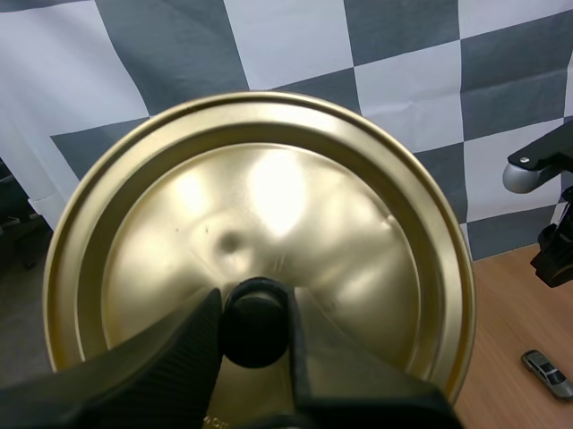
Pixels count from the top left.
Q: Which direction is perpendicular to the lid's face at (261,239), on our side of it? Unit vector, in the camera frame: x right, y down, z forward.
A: x=-0.05, y=-0.05, z=-1.00
